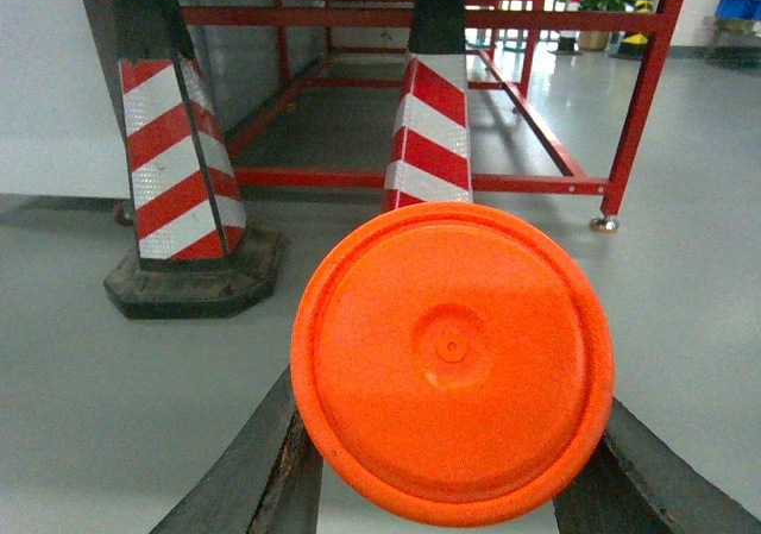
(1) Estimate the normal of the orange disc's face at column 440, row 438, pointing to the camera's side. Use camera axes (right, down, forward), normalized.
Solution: x=-0.05, y=-0.13, z=-0.99
